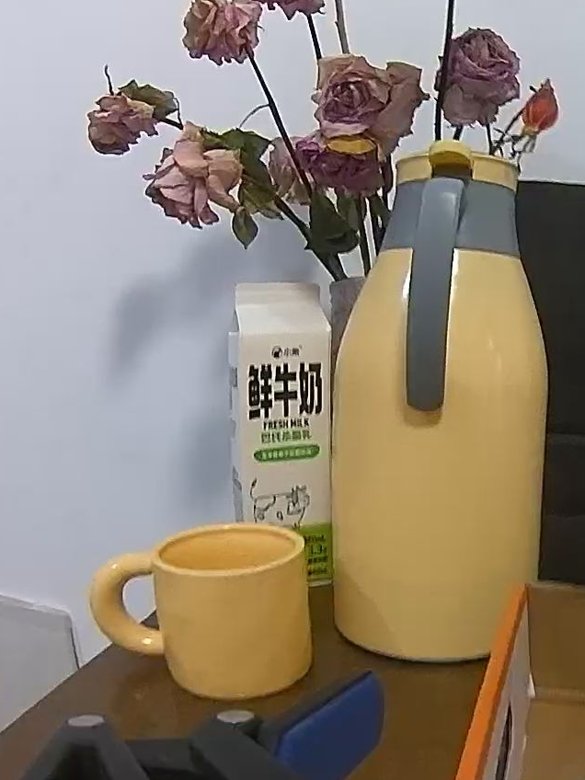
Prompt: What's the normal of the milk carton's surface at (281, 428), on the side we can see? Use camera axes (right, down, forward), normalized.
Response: x=0.11, y=0.06, z=-0.99

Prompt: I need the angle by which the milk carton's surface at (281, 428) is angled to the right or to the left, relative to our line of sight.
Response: 6° to the right

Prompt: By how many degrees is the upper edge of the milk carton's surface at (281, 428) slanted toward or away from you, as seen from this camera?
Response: 7° toward me

